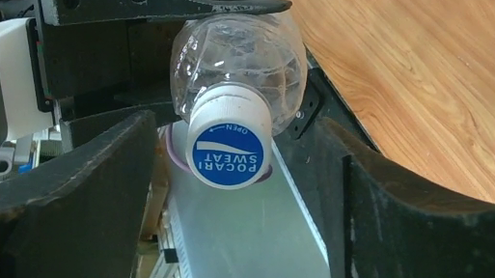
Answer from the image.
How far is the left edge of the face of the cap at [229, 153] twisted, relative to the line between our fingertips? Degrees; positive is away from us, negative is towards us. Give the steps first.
Normal (right, down, forward): [0.00, 0.44, -0.90]
Line between the fingertips: [1.00, 0.00, -0.02]
Result: -1

